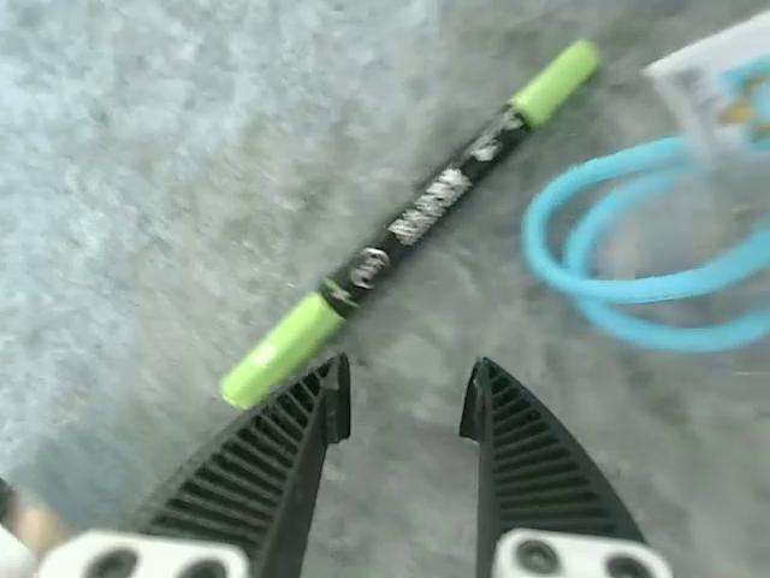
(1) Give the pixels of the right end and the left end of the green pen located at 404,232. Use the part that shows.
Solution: 594,45 and 229,404
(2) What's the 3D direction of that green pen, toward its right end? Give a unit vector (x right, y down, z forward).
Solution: (0.71, -0.70, -0.06)
